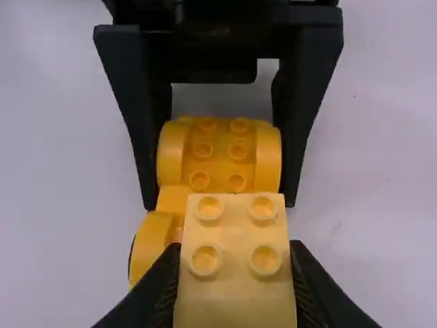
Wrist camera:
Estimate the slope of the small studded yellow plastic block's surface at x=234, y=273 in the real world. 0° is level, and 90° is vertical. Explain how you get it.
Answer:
Normal (right, down, forward): x=-0.03, y=-0.57, z=-0.82
Up: x=0.00, y=-0.52, z=-0.85
Result: 3°
